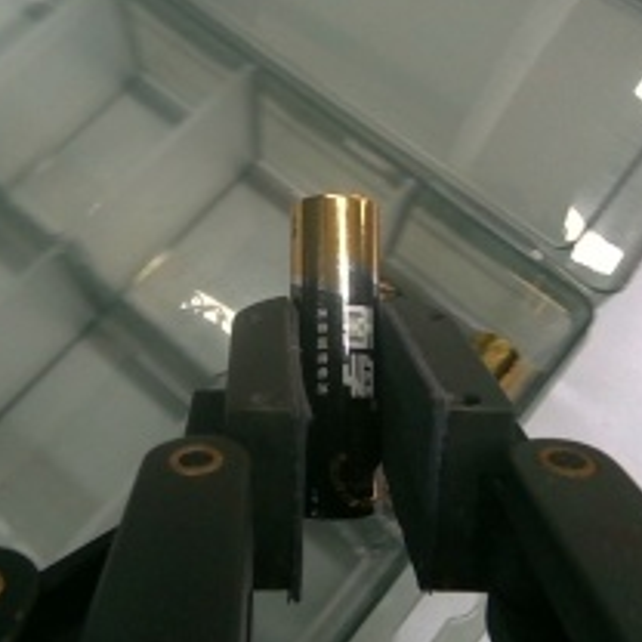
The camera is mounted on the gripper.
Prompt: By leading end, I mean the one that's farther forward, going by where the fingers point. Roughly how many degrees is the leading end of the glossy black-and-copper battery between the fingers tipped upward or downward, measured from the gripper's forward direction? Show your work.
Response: Ends: upper 340,195; lower 341,517
Axis, lower to upper (right, down, forward): [0.00, -1.00, 0.10]
Fingers: [-0.07, -0.30, 0.95]
Result: 67° up.

